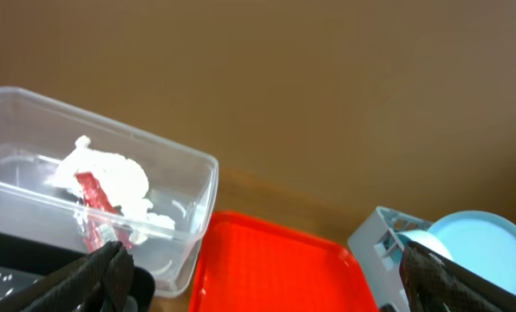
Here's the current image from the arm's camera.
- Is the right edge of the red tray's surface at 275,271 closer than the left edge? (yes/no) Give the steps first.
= Normal (right, down, forward): (0.40, -0.81, -0.44)
Result: No.
